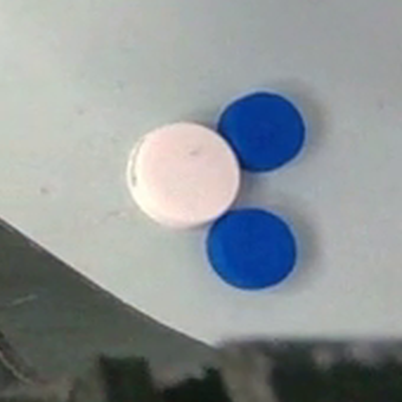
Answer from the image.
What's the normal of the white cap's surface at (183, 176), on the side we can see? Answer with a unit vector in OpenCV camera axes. x=0.26, y=-0.13, z=-0.96
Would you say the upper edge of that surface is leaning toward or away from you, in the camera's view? away from me
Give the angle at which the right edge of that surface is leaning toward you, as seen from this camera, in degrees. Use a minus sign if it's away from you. -14
